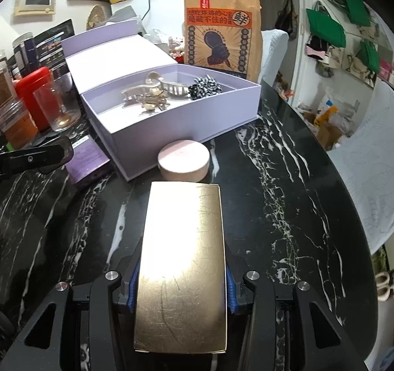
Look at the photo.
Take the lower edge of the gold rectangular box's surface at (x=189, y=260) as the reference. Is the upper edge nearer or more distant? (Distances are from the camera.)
more distant

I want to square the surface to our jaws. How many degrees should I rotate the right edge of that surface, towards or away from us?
turn it 1° away from us

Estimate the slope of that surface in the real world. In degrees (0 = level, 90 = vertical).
5°

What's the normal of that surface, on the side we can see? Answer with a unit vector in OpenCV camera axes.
(0.06, -0.59, -0.80)

